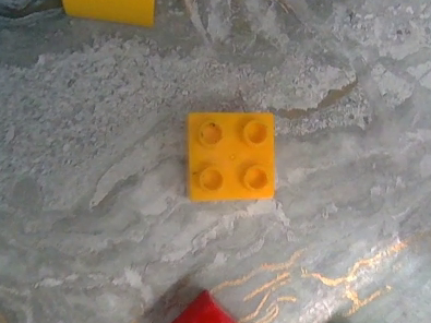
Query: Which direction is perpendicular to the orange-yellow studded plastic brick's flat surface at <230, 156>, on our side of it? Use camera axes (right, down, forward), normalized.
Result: x=0.12, y=0.01, z=-0.99
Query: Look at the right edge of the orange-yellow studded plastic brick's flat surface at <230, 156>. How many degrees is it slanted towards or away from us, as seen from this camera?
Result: 9 degrees away from us
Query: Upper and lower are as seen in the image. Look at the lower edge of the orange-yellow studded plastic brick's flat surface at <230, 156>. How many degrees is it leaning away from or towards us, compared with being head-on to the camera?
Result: 0 degrees
